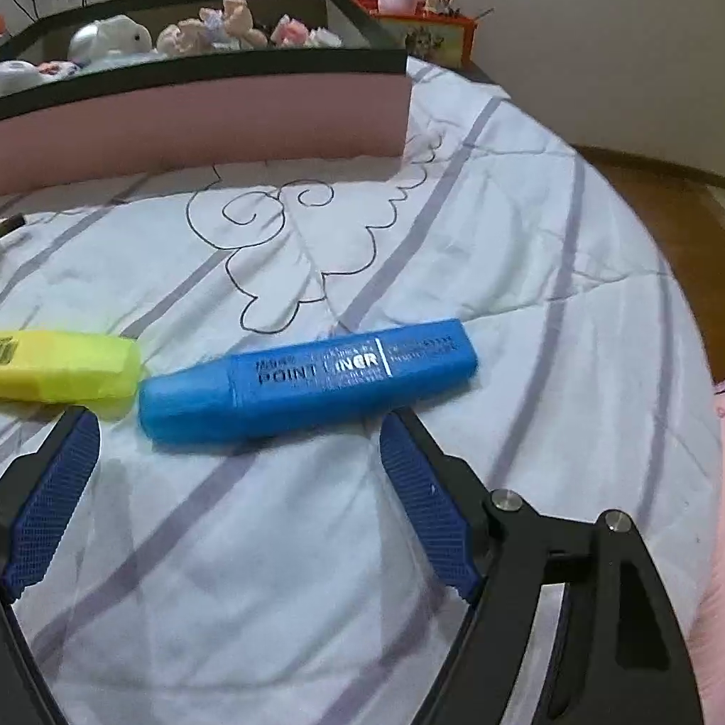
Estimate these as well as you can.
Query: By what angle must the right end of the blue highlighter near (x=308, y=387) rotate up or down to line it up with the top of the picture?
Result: turn it 13° down
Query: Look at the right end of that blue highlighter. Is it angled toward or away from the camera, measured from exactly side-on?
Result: away from the camera
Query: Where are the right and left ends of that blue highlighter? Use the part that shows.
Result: (x=473, y=343) and (x=139, y=419)
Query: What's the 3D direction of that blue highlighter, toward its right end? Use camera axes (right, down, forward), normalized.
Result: (0.94, -0.22, 0.27)
